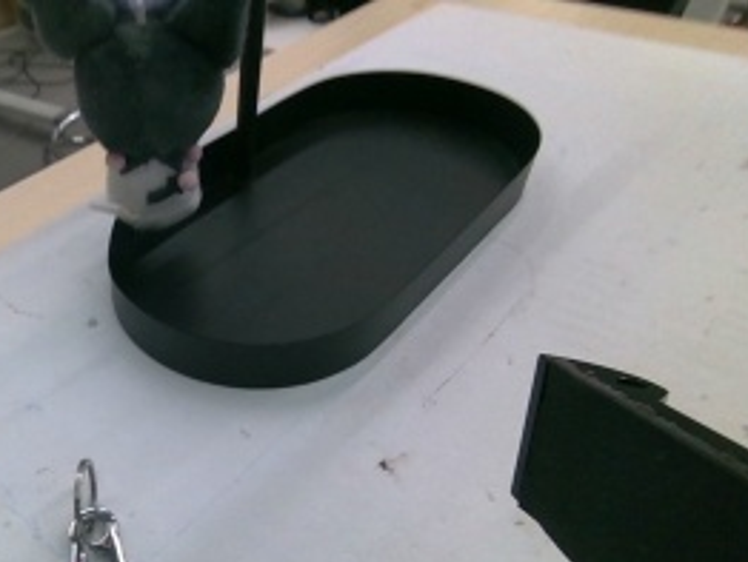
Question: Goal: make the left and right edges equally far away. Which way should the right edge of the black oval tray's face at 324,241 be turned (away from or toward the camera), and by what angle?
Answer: Turn it 9 degrees toward the camera

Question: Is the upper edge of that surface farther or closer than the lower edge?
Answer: Farther

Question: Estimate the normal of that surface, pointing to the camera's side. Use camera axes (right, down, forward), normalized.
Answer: [0.16, -0.75, -0.64]

